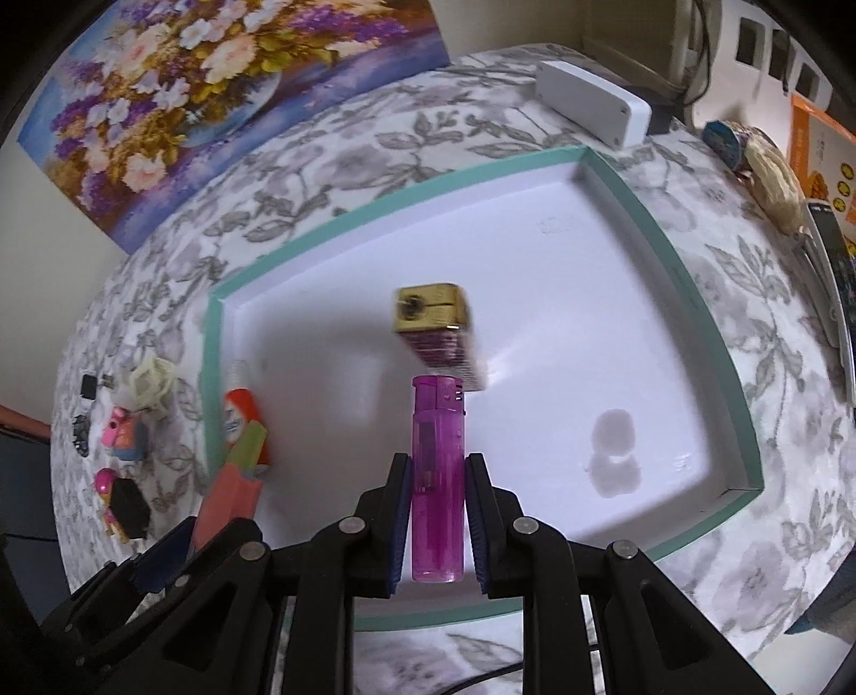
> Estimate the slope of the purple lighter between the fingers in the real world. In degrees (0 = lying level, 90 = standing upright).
0 degrees.
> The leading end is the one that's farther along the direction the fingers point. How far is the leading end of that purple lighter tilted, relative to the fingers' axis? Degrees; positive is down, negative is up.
-60
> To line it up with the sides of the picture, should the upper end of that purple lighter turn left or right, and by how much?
Turn it left by 1 degree.
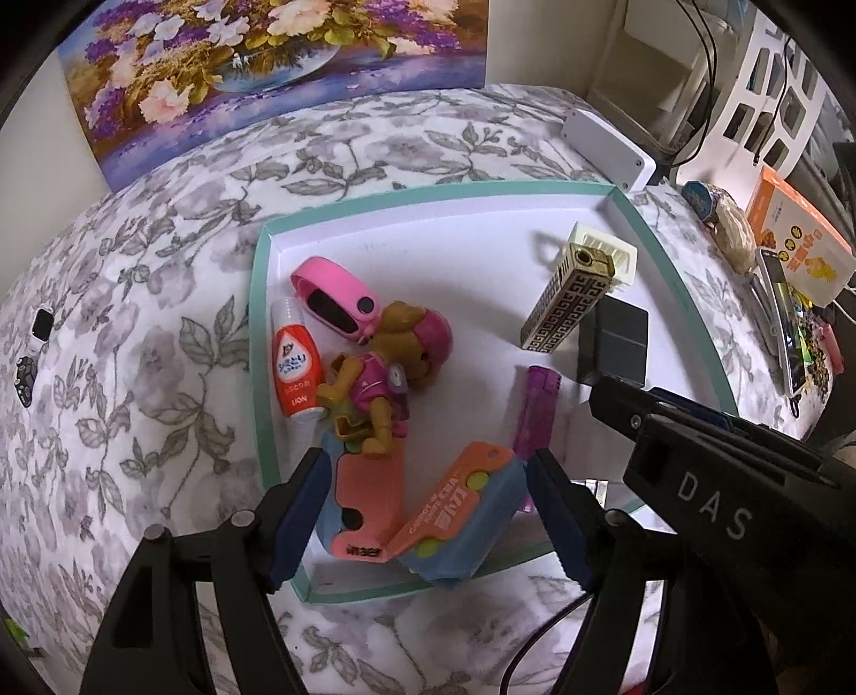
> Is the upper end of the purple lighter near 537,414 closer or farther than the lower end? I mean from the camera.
Farther.
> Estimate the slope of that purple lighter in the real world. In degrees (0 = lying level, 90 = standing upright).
3 degrees.
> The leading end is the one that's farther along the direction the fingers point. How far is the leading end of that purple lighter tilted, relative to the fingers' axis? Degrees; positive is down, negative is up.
-57
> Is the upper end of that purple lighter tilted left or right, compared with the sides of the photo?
Right.
